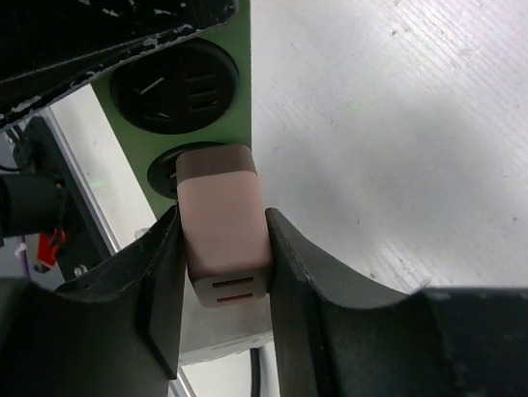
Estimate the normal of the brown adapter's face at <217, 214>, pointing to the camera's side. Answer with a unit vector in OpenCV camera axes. x=0.02, y=-0.30, z=-0.95
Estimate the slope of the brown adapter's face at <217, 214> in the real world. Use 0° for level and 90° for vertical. 37 degrees.
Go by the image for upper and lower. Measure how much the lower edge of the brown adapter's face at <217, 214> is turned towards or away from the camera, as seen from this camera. Towards by 15 degrees.
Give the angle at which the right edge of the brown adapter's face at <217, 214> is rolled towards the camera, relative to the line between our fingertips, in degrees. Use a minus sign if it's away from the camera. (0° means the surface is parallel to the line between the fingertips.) 4
